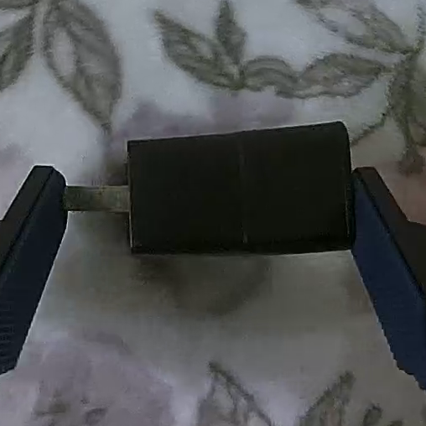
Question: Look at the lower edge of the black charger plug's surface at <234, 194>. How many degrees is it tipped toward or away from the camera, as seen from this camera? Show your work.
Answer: Normal (right, down, forward): (0.03, -0.04, -1.00)
Result: toward by 4°

